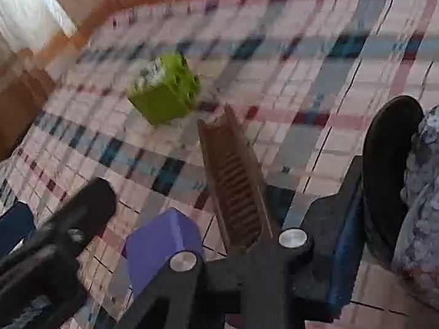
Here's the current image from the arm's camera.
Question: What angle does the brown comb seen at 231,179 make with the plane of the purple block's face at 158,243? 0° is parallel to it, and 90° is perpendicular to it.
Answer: 1°.

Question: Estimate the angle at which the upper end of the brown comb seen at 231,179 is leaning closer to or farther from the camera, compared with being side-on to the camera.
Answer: 44° farther from the camera.

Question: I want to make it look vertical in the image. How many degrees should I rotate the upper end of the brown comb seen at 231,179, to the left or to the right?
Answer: Turn it 14° to the right.

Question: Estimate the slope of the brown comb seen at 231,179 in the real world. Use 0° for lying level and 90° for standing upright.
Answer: 1°.

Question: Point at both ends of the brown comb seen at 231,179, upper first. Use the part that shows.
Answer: 216,107 and 251,249

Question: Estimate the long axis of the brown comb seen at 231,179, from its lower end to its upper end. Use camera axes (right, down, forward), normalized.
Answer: (-0.13, -0.69, 0.71)

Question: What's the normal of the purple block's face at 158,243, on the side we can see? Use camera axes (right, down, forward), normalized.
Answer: (-0.58, -0.51, -0.63)

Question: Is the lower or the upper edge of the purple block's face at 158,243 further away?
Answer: The upper edge.

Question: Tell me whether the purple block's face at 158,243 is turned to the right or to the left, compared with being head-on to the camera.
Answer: To the left.

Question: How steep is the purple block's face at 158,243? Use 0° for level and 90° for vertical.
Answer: 0°.

